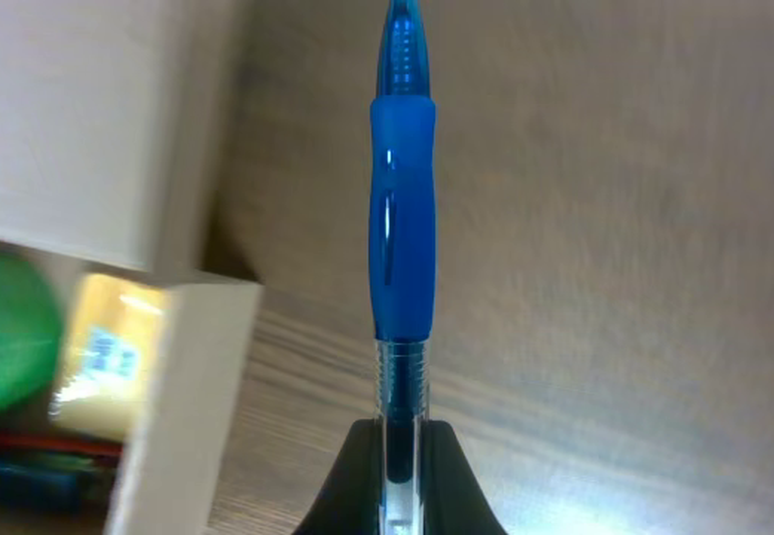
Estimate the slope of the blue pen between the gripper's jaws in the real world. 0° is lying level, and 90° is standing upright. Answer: 12°.
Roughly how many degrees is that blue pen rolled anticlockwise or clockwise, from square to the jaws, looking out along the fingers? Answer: 0°.
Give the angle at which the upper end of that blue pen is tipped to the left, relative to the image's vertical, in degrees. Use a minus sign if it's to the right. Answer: 0
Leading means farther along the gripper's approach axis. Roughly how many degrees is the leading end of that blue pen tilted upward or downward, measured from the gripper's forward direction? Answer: 75° up.
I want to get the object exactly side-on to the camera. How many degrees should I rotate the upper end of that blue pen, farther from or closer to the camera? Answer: Turn it 13° farther from the camera.
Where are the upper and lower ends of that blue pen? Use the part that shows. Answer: x=402, y=0 and x=403, y=534
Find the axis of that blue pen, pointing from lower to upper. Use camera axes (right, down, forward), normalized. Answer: (-0.01, -0.99, -0.17)
